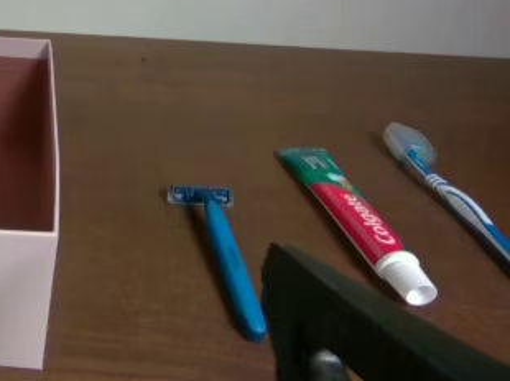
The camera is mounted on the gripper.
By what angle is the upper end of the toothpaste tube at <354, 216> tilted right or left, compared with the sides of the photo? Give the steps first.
Ends: upper <294, 142>; lower <426, 303>
Result: left by 40 degrees
